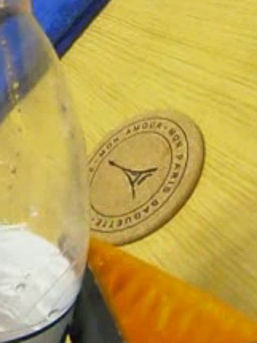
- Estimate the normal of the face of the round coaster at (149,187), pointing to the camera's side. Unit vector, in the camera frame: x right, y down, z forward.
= x=-0.61, y=-0.49, z=-0.62
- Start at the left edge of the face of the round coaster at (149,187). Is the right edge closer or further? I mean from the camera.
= closer
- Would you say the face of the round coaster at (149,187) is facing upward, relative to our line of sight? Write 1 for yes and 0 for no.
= 1
